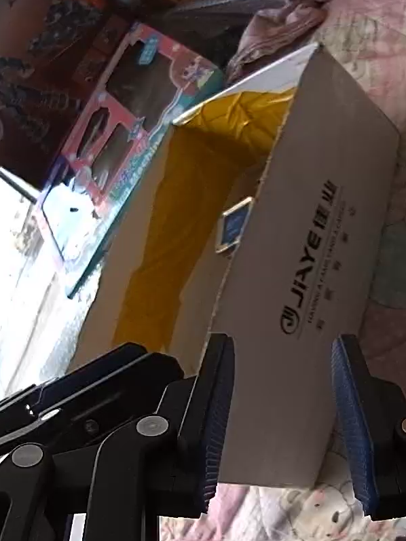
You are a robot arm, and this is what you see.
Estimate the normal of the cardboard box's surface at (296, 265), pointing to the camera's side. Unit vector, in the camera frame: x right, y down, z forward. x=0.53, y=-0.01, z=-0.85
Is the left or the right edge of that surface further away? right
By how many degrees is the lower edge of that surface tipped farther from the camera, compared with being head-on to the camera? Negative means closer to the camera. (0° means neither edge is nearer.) -2
